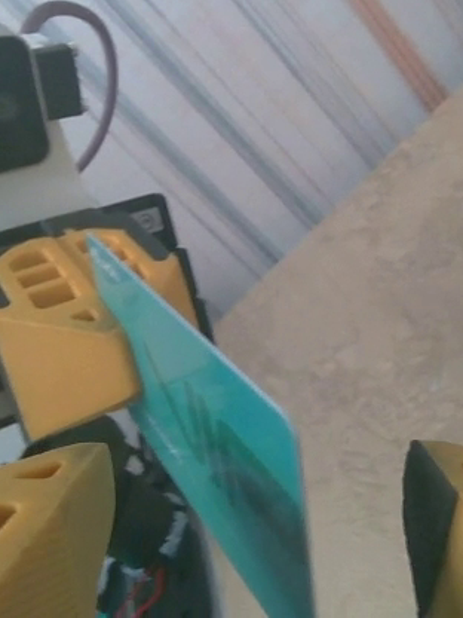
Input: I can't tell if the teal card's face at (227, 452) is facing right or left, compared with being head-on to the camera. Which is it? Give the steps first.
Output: Normal (right, down, forward): [-0.86, 0.31, -0.40]
Result: Left.
